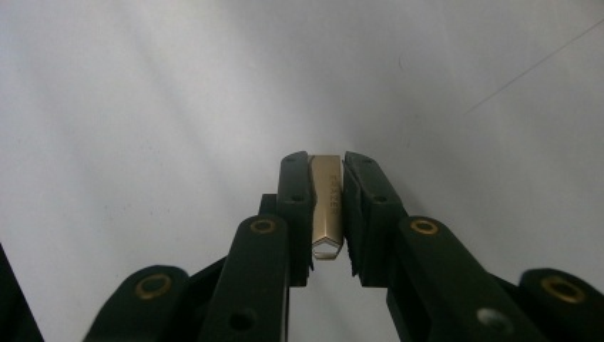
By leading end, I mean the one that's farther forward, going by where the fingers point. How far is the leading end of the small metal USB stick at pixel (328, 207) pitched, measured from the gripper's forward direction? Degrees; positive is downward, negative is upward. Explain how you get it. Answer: Ends: upper (328, 155); lower (328, 260)
Axis, lower to upper (right, down, forward): x=0.04, y=-0.88, z=0.48
Fingers: x=-0.01, y=-0.31, z=0.95
Result: -43
